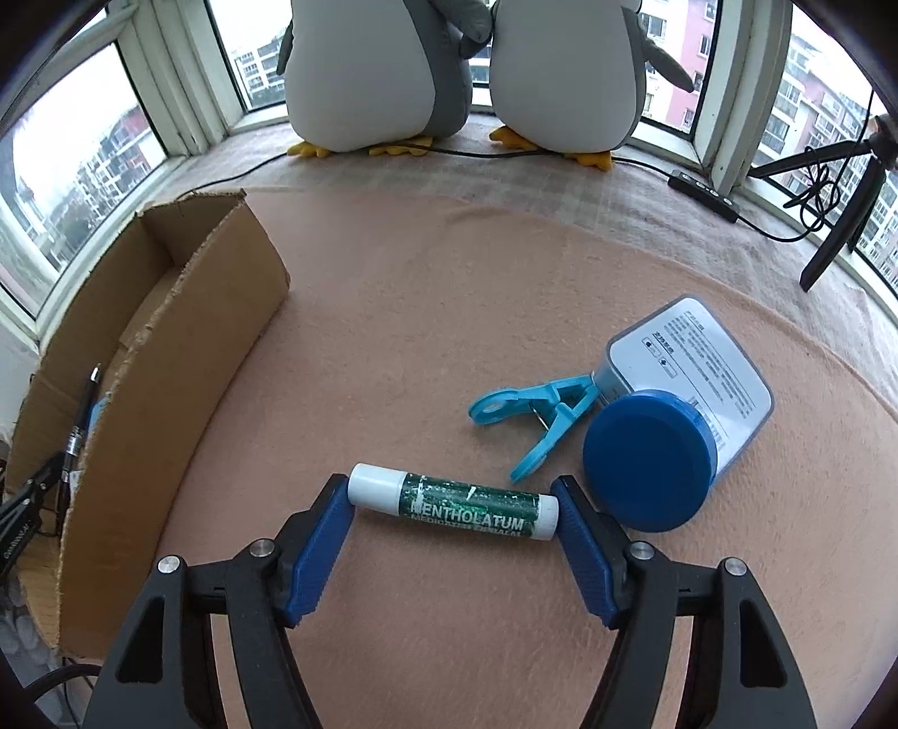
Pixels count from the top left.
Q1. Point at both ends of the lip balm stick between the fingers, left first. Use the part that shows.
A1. [349, 480] and [557, 521]

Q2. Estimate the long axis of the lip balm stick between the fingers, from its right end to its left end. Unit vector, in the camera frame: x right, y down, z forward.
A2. [-0.98, -0.16, 0.13]

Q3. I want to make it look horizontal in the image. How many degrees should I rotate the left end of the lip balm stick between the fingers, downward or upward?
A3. turn it 11 degrees down

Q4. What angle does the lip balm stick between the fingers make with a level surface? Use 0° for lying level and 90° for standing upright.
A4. 3 degrees

